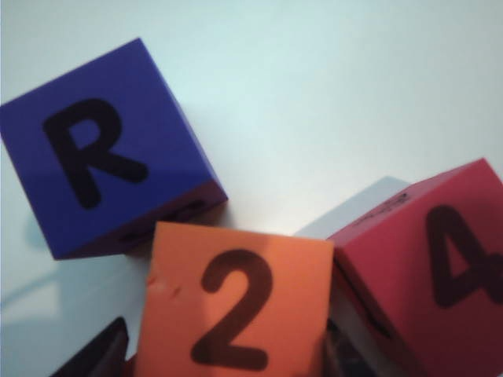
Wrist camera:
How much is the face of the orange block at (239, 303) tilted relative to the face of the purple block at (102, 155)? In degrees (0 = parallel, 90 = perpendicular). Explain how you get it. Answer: Normal (right, down, forward): (0.03, -0.16, -0.99)
Other normal: (-0.03, -0.13, -0.99)
Result: 3°
